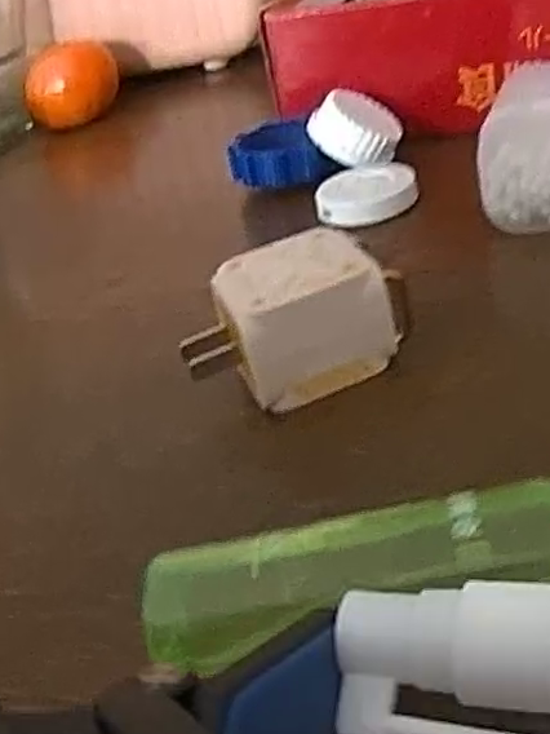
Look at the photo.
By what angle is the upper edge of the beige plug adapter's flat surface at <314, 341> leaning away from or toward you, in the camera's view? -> 24 deg toward
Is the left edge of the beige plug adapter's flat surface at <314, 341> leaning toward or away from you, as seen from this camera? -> toward
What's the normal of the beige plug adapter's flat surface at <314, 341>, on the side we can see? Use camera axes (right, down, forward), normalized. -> x=0.27, y=0.41, z=-0.87
